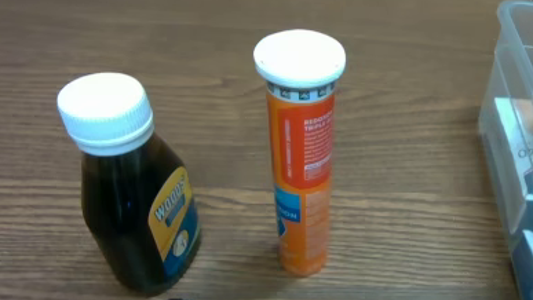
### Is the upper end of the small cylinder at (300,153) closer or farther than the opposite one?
Closer

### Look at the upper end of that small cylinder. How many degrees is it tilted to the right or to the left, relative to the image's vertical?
Left by 1 degree

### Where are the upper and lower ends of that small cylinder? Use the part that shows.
(298,29) and (302,276)

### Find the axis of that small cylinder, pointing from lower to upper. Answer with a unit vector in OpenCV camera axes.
x=-0.06, y=-0.73, z=-0.68

